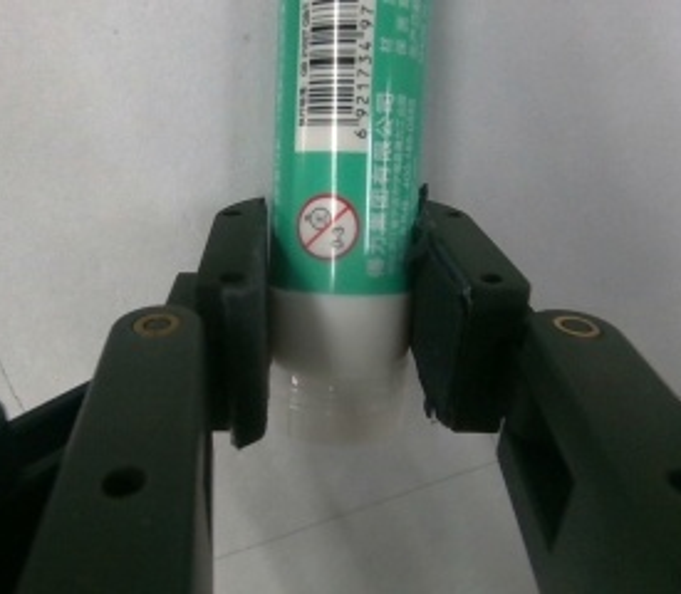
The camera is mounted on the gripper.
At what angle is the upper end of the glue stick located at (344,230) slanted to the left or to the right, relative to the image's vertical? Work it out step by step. Ends: upper (352,0); lower (335,439)
Result: 2 degrees to the right
